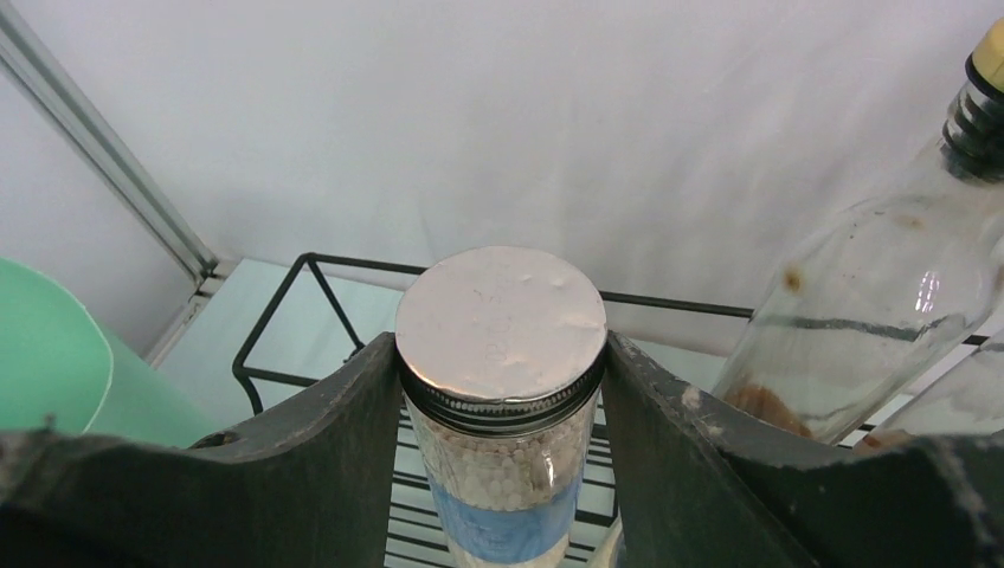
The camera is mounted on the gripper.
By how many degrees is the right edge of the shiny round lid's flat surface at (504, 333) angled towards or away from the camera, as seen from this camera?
3 degrees towards the camera
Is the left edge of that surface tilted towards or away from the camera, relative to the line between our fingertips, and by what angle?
2 degrees away from the camera
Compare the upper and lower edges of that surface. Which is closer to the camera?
the lower edge
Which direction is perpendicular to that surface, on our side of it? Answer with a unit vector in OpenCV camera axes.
(-0.04, -0.65, -0.76)
